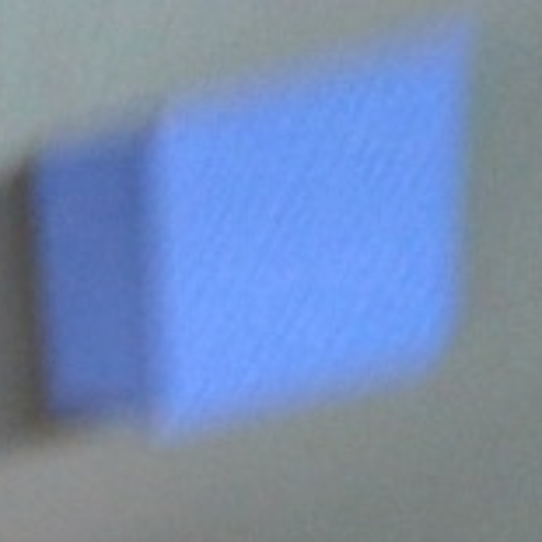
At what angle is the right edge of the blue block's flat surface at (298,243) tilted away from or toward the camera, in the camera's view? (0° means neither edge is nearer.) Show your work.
Normal (right, down, forward): (0.50, 0.03, -0.86)
Result: Away by 31 deg.
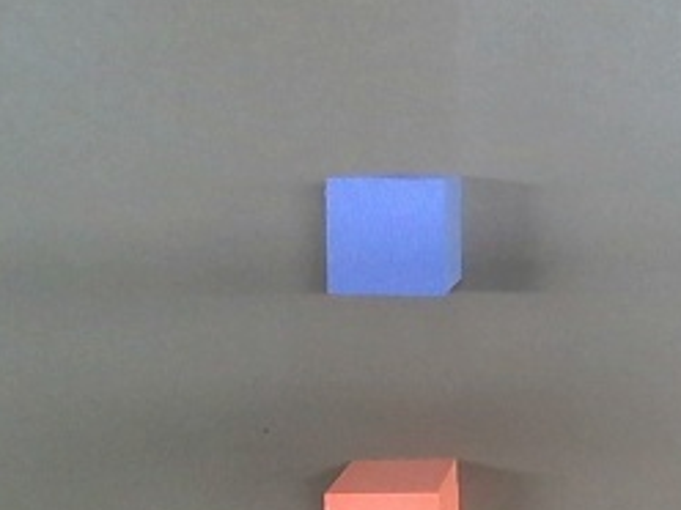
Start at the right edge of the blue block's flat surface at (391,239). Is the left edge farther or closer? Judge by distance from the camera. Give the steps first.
Normal (right, down, forward): (-0.26, 0.13, -0.96)
Result: Farther.
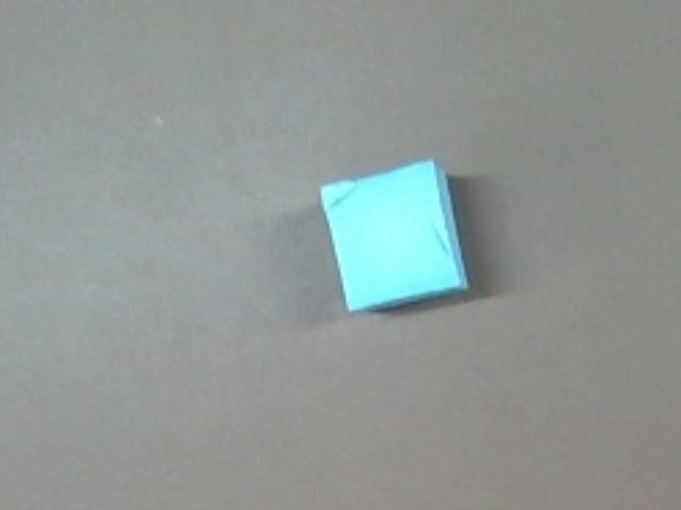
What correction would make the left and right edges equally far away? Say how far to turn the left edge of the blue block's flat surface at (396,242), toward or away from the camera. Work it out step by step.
Normal (right, down, forward): (-0.15, -0.07, -0.99)
Result: Turn it toward the camera by 6 deg.
